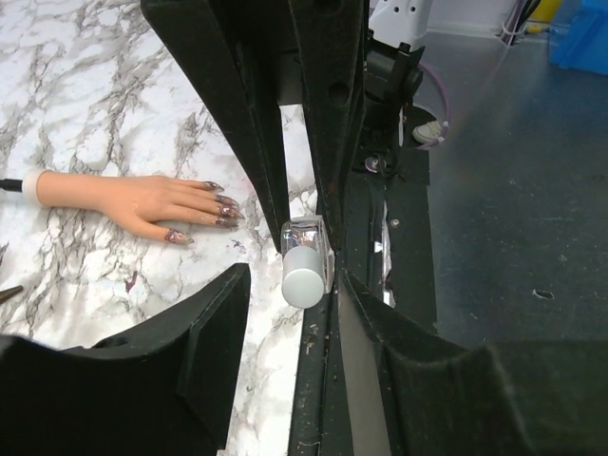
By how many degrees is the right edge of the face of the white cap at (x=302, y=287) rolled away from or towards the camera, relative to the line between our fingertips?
Towards the camera by 4°.
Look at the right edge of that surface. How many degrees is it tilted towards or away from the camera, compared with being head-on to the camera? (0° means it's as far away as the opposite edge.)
Towards the camera by 6°.
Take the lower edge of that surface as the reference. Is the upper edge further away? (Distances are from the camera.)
No.
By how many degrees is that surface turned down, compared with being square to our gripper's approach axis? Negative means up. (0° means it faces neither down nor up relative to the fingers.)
-35
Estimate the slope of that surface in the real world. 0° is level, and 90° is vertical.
45°.
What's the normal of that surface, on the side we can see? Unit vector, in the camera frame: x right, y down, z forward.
[-0.09, 0.25, -0.97]
